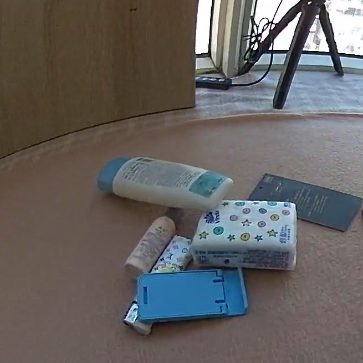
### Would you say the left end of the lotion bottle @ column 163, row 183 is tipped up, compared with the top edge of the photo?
Yes

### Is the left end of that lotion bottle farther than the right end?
Yes

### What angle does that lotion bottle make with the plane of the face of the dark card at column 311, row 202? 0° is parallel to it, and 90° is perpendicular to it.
7 degrees

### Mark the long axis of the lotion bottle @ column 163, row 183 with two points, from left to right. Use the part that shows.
column 97, row 173 and column 230, row 195

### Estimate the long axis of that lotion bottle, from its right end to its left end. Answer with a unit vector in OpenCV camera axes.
[-0.79, -0.16, 0.59]

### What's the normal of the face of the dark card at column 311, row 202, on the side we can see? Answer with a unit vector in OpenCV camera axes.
[-0.14, -0.78, -0.61]

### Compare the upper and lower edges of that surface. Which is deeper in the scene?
The upper edge

